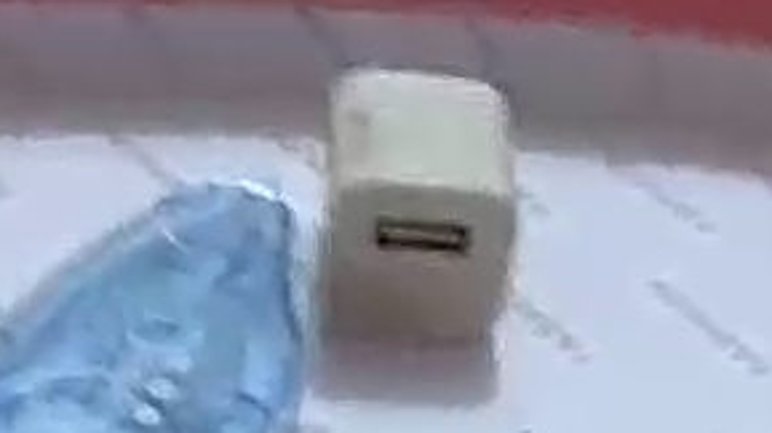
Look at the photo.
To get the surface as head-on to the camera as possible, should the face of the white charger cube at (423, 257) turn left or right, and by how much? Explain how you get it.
Normal (right, down, forward): (0.02, 0.50, -0.86)
Result: Turn it 3° left
